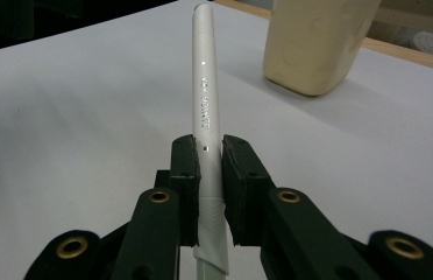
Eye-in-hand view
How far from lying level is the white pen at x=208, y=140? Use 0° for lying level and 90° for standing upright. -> 22°
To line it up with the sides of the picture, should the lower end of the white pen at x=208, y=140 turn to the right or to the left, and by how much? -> turn it 3° left
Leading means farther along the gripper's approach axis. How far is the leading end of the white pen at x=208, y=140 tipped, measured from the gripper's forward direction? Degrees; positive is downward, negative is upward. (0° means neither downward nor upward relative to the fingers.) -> -48
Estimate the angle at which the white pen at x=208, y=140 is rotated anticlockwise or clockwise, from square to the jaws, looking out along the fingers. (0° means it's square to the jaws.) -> 1° anticlockwise
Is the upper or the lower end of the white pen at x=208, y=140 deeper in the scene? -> upper
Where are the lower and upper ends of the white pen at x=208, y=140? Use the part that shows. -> x=215, y=279 and x=201, y=2
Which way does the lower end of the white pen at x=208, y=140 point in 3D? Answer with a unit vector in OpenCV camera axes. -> [0.06, 0.91, -0.41]
